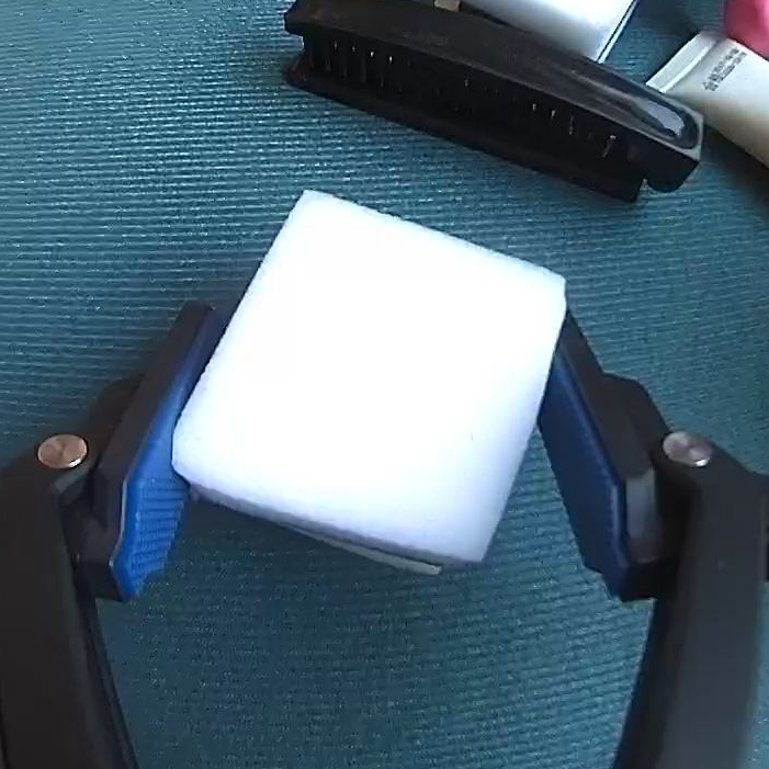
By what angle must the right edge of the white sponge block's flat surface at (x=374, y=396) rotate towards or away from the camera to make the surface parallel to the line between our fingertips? turn it 4° towards the camera
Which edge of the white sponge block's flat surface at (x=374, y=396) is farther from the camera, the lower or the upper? upper
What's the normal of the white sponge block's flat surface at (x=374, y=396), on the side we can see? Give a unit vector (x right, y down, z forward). [0.10, -0.31, -0.94]
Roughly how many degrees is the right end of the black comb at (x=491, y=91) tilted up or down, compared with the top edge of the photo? 20° down
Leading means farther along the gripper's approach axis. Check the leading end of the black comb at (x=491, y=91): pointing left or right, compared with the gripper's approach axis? left
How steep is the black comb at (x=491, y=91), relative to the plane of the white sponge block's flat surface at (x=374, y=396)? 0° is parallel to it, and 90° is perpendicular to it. 2°
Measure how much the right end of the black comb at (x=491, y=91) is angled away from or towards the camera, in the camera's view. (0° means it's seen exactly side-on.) 5° towards
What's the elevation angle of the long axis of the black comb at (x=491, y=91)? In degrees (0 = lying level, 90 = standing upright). 0°
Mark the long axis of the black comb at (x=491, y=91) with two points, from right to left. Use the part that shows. (x=695, y=169) and (x=283, y=19)
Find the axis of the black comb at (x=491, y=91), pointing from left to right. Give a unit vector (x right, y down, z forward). [0.91, 0.40, -0.07]
